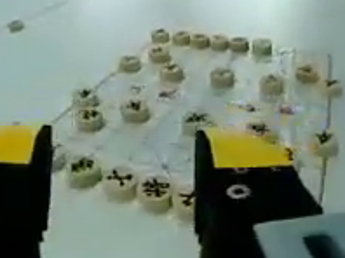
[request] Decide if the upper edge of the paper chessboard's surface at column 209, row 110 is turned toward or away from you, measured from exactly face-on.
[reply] Away
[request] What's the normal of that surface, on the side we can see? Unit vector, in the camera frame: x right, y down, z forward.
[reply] x=-0.01, y=-0.81, z=-0.59
